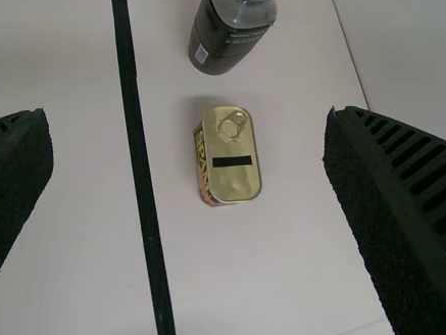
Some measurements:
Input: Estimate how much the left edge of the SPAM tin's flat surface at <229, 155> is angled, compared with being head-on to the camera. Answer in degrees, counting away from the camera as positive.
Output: -19
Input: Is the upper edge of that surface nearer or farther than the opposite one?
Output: farther
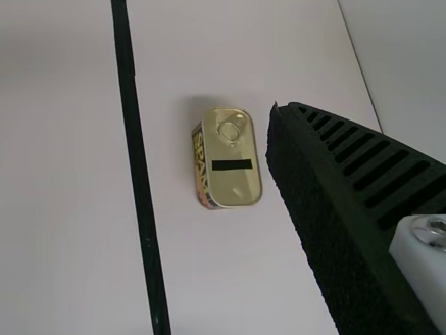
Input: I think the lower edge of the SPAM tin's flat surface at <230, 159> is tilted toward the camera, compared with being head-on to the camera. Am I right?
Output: yes
